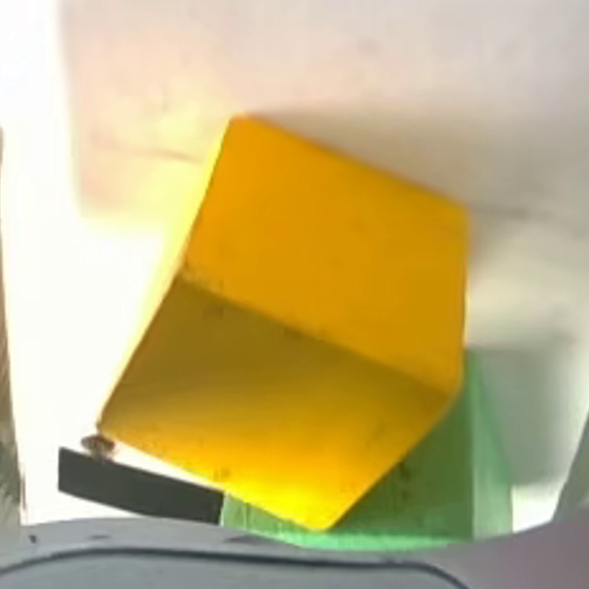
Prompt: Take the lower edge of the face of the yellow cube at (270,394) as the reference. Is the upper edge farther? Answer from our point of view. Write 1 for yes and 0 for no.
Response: 0

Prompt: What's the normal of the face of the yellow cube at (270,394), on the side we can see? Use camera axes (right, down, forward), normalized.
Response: (-0.13, 0.67, -0.73)

